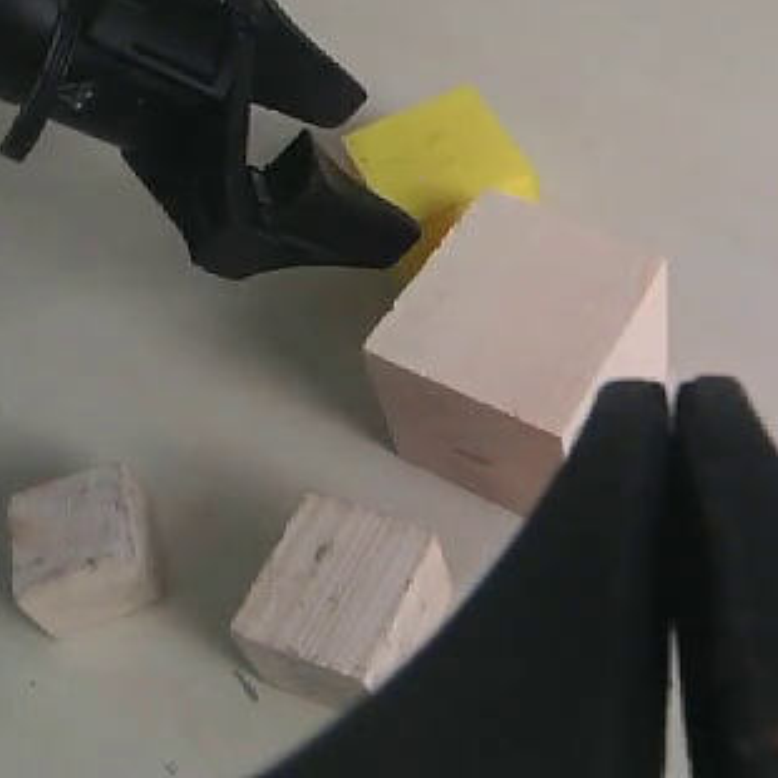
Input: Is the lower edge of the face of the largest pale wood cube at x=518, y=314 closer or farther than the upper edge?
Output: Closer
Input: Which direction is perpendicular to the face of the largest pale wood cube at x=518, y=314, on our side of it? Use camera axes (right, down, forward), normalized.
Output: (-0.16, -0.51, -0.85)
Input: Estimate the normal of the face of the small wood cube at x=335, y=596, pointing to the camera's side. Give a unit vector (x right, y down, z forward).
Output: (-0.18, -0.49, -0.85)
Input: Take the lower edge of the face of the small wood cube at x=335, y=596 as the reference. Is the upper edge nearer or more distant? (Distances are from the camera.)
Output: More distant
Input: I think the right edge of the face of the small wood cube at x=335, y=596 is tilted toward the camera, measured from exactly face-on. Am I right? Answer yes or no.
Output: Yes
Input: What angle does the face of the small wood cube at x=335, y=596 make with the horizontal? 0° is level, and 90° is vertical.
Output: 1 degree
